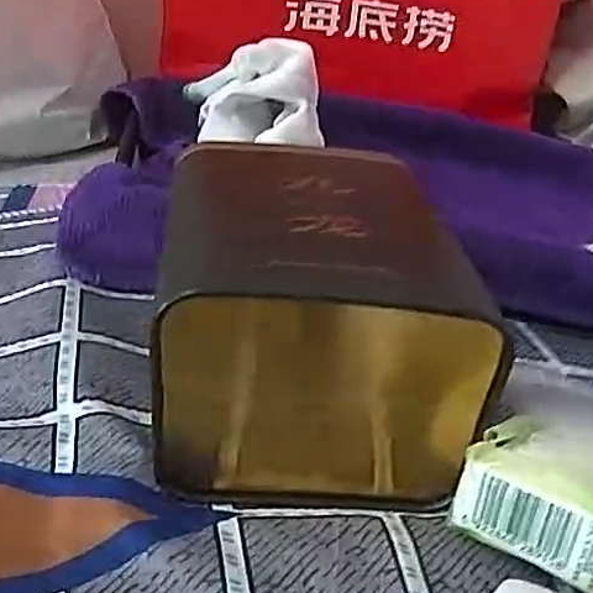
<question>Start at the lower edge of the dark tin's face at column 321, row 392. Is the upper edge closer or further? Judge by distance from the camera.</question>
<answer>closer</answer>
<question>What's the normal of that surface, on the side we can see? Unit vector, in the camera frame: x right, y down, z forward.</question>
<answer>[0.07, 0.49, -0.87]</answer>
